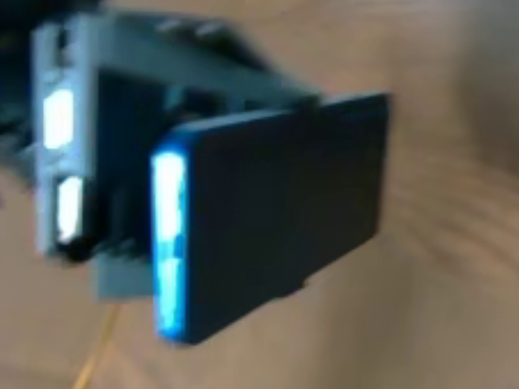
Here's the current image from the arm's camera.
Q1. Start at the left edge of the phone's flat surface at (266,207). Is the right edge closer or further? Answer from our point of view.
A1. Further

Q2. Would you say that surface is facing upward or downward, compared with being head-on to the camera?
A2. Downward

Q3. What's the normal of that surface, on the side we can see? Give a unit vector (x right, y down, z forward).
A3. x=0.83, y=0.18, z=-0.53

